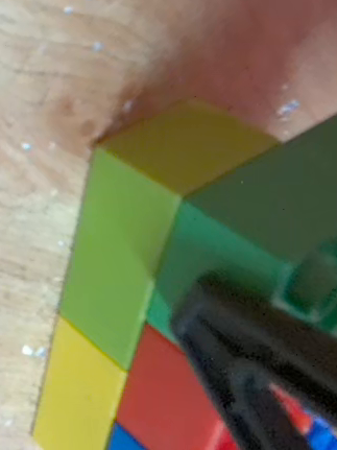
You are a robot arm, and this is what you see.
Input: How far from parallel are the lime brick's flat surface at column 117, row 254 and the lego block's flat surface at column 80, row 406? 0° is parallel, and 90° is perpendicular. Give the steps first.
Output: Normal (right, down, forward): [-0.44, 0.45, -0.77]
Other normal: [-0.50, 0.40, -0.77]
Result: 5 degrees
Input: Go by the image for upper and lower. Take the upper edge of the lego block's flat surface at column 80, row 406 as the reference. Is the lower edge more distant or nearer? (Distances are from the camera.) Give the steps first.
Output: Normal (right, down, forward): [-0.50, 0.40, -0.77]
Result: More distant
